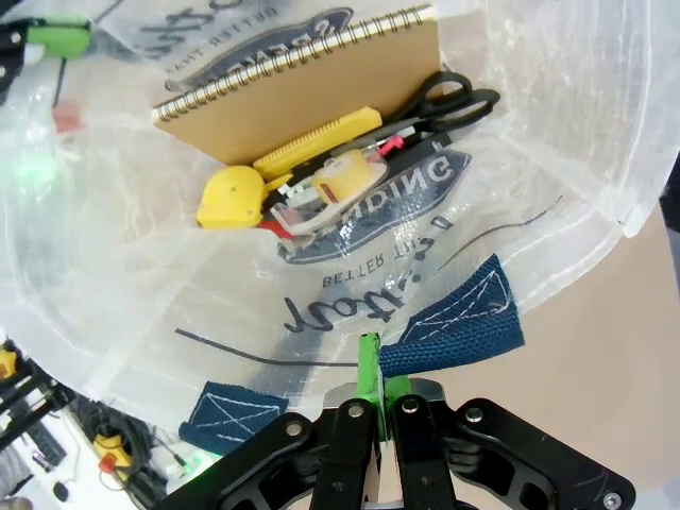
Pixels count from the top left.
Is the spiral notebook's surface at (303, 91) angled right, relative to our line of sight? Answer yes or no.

yes

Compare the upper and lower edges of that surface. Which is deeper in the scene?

the lower edge

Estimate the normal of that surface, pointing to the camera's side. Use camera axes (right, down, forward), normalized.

(0.25, 0.94, -0.22)

